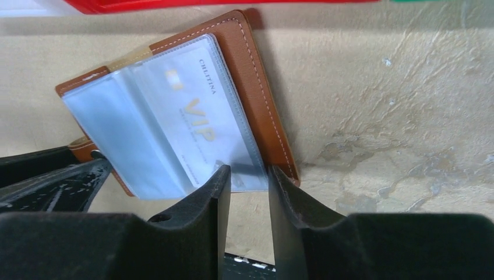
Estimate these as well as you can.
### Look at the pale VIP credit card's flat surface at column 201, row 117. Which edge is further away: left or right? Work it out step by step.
Normal (right, down, forward): (-0.30, 0.48, -0.82)
Result: Left.

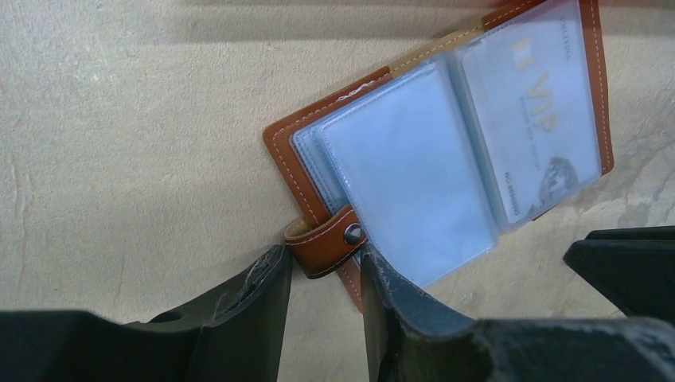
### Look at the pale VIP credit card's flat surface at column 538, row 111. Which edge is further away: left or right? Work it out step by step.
Normal (right, down, forward): (0.26, 0.29, -0.92)
Result: Right.

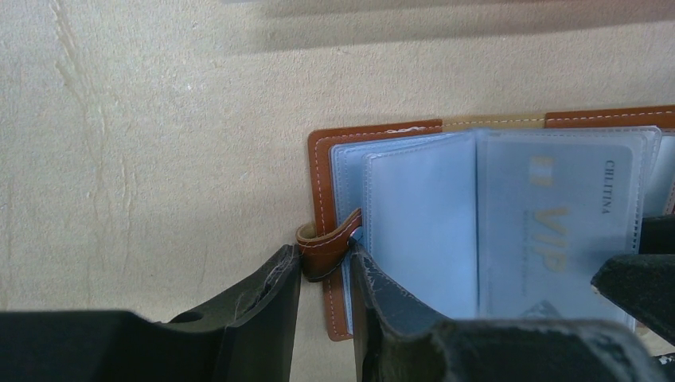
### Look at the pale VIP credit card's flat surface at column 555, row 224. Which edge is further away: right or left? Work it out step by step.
Normal (right, down, forward): (-0.65, 0.23, -0.72)
Result: Left.

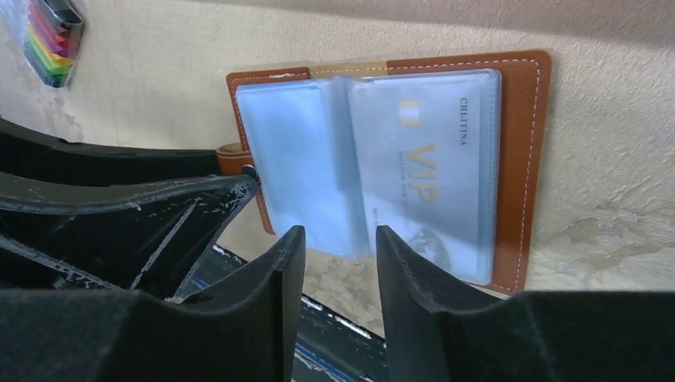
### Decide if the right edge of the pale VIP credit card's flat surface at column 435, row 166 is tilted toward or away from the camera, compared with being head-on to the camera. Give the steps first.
Normal (right, down, forward): (-0.53, 0.41, -0.74)
Result: Toward.

